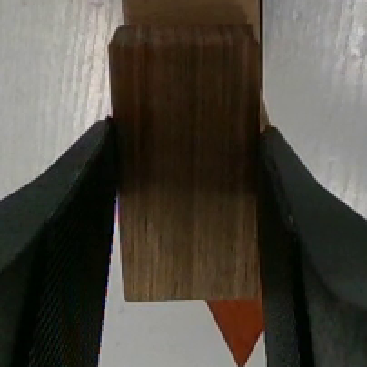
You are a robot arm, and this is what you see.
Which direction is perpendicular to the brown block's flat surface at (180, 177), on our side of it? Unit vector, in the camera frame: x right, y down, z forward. x=-0.02, y=0.43, z=-0.90
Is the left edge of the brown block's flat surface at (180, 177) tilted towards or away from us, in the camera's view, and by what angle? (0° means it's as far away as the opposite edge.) away by 2 degrees
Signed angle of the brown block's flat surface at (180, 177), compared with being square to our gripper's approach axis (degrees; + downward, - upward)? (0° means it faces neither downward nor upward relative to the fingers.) -35
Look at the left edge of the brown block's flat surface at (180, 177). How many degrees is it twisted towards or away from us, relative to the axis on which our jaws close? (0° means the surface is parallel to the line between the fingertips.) towards by 2 degrees
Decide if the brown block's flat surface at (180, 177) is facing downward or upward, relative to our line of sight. down
